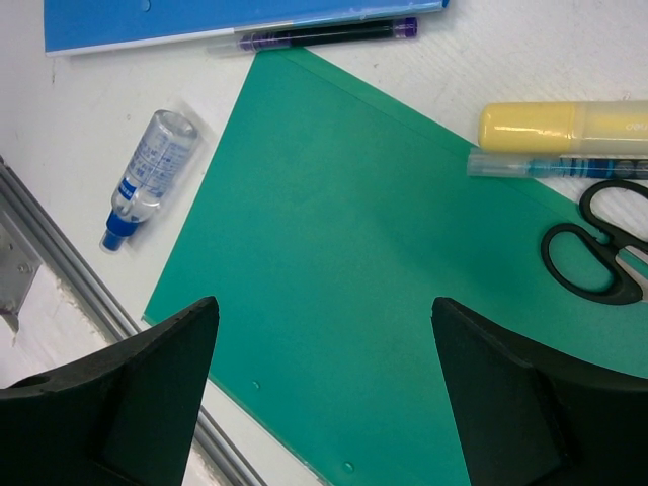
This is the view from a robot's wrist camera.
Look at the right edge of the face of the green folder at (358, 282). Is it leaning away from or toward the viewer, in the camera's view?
Toward the viewer.
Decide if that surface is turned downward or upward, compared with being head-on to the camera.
Downward.
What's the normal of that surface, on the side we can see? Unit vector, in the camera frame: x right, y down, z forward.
(-0.42, 0.14, -0.90)
